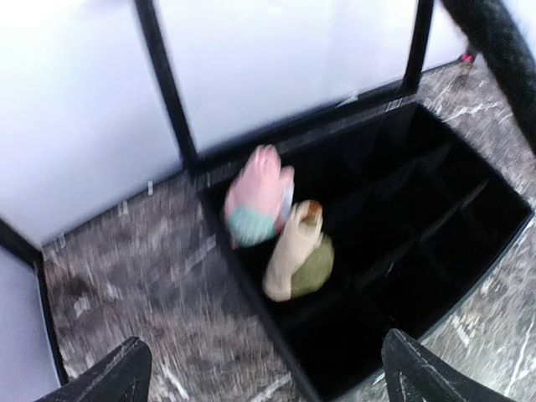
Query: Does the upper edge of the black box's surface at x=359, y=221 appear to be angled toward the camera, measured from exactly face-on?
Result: Nope
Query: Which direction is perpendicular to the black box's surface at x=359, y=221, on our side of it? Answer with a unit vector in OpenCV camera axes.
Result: (-0.03, -0.53, -0.85)
